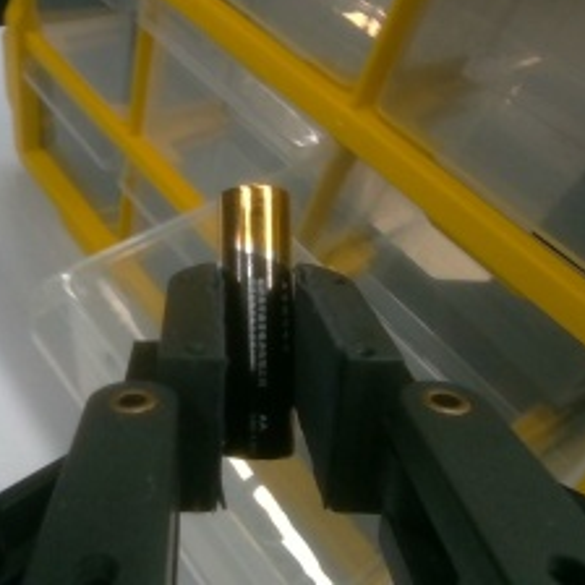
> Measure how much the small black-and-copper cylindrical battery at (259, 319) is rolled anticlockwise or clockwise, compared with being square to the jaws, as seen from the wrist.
0 deg
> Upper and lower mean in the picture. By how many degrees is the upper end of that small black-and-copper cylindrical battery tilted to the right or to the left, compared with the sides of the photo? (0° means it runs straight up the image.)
1 deg left
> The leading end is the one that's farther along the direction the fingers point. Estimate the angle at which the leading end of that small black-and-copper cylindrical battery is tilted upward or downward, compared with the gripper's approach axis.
59 deg up
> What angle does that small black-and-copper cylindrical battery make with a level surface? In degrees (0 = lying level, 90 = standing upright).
27 deg
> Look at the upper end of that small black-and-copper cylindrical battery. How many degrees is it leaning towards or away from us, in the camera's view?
9 deg away
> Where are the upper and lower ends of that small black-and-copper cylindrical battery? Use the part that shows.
(257, 186) and (261, 458)
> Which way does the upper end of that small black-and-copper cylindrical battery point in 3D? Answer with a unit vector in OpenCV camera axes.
x=-0.03, y=-0.98, z=0.19
